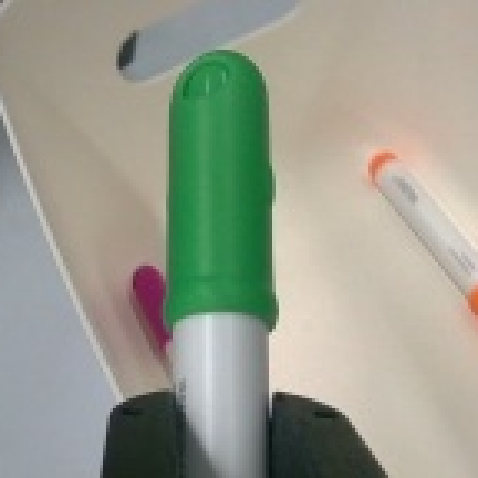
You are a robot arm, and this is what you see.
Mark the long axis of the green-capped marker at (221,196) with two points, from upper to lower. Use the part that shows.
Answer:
(219,51) and (222,328)
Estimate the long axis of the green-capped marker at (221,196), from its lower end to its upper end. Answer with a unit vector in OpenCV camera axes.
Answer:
(-0.03, -0.89, 0.45)
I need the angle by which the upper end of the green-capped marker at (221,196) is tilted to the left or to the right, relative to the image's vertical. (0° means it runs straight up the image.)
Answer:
1° left
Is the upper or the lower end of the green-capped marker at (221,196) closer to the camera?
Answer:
Lower
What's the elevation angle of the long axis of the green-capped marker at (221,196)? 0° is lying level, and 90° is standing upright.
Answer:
8°
